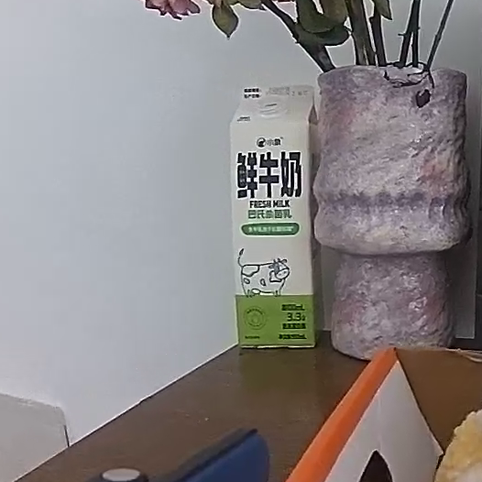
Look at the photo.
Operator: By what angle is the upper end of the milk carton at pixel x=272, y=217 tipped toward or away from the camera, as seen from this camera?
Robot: 4 deg toward the camera
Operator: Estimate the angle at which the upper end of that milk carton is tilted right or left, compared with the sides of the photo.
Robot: 3 deg left
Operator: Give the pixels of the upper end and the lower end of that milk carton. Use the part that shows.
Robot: x=268, y=85 and x=281, y=348
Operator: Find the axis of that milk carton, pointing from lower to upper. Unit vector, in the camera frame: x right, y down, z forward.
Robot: x=-0.06, y=-0.99, z=-0.09
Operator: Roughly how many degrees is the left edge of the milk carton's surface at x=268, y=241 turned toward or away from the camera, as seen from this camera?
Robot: 14 deg away from the camera
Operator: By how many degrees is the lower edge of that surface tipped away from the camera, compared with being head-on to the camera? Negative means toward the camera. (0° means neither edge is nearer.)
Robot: 7
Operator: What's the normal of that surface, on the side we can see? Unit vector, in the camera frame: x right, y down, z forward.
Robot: x=-0.27, y=0.11, z=-0.96
